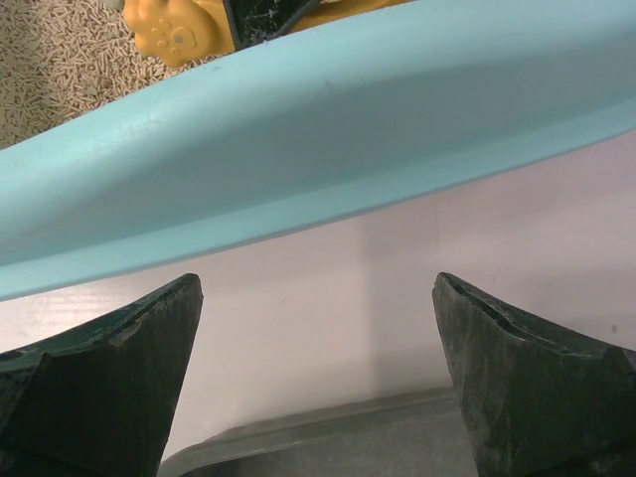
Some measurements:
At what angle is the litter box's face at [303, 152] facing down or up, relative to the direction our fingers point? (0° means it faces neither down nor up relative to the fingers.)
23° down
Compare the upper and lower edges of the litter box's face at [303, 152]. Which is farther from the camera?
Lower
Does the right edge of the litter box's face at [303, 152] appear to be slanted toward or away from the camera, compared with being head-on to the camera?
Away
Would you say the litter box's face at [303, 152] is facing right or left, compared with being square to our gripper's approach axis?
Right
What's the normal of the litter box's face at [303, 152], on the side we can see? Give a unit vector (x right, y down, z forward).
[0.26, 0.93, -0.27]
